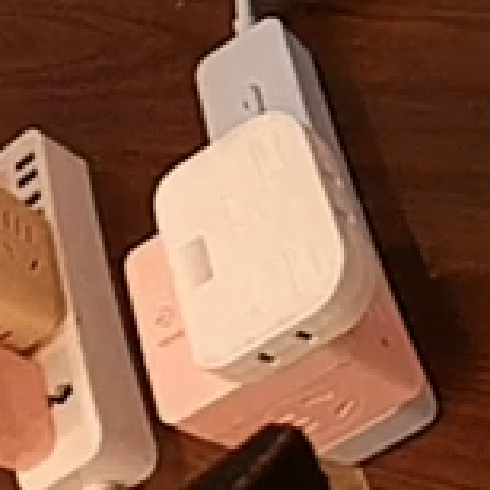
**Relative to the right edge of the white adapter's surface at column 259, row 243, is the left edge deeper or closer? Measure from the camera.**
deeper

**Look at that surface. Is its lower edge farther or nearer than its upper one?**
nearer

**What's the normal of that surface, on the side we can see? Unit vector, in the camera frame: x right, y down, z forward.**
[-0.60, -0.35, -0.72]

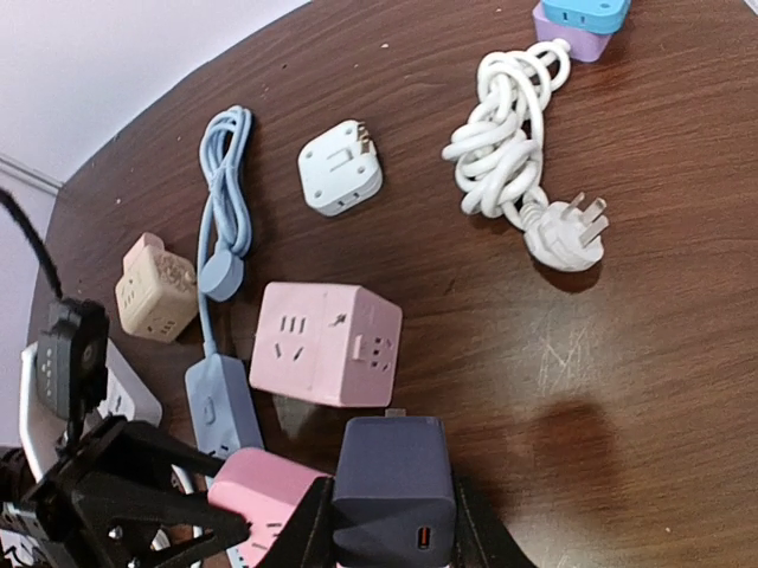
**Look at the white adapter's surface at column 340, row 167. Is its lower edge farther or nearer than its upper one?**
nearer

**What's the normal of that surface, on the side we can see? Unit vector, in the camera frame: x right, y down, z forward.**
[-0.43, -0.25, -0.87]

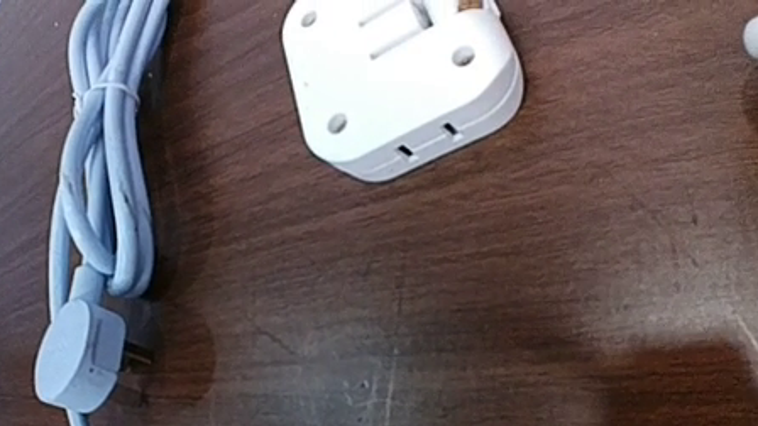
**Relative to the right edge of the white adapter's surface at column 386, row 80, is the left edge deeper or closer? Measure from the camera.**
deeper

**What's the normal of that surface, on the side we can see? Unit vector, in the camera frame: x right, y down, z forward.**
[-0.52, -0.27, -0.81]

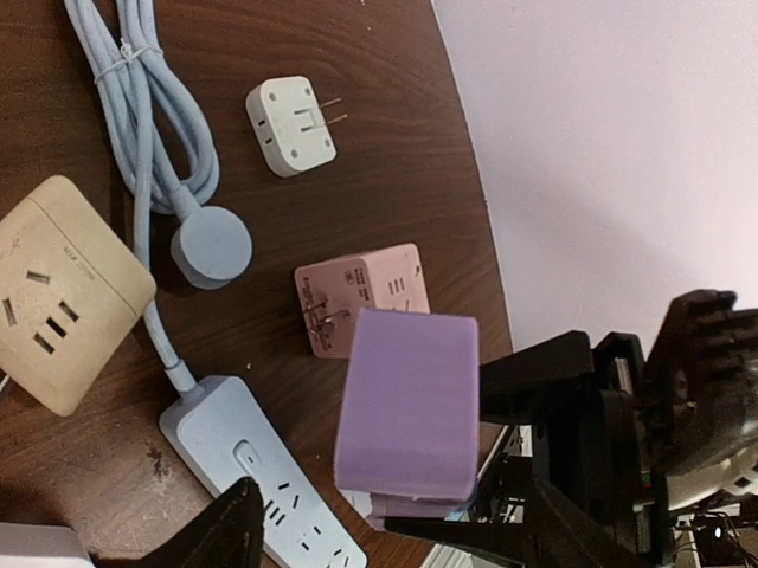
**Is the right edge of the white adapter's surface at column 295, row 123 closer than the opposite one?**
nope

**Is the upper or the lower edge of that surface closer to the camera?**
lower

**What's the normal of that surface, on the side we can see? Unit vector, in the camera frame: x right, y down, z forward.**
[0.81, -0.09, -0.58]

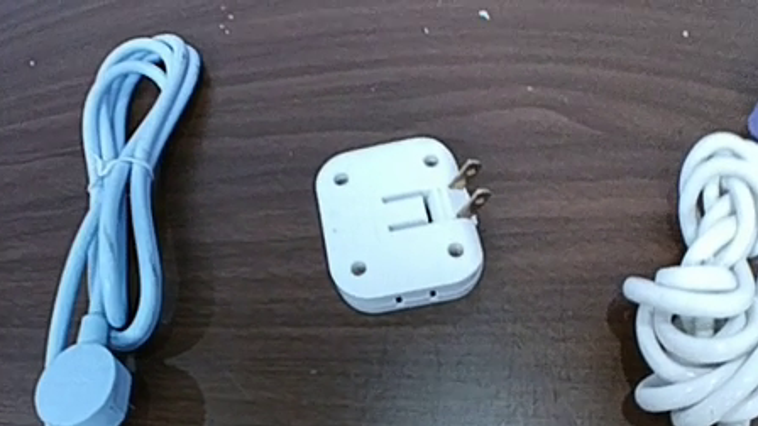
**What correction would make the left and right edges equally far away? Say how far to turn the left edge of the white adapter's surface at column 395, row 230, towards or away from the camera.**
turn it towards the camera by 6 deg

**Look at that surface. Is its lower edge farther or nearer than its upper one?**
nearer

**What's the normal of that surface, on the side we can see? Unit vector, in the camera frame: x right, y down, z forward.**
[-0.12, -0.49, -0.86]

